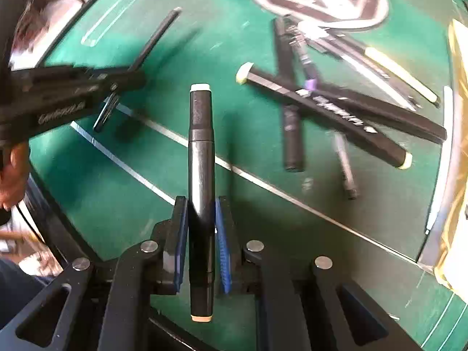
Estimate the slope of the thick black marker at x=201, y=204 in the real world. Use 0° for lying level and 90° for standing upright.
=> 7 degrees.
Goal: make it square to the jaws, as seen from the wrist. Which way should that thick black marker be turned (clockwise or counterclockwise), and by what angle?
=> Turn it clockwise by 1 degree.
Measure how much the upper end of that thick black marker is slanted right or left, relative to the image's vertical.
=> Left by 1 degree.
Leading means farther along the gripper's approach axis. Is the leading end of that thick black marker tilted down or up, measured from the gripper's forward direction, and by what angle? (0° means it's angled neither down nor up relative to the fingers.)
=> Up by 62 degrees.
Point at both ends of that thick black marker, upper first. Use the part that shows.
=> x=200, y=83 and x=203, y=322
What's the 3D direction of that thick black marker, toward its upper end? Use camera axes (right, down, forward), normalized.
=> [-0.04, -1.00, 0.09]
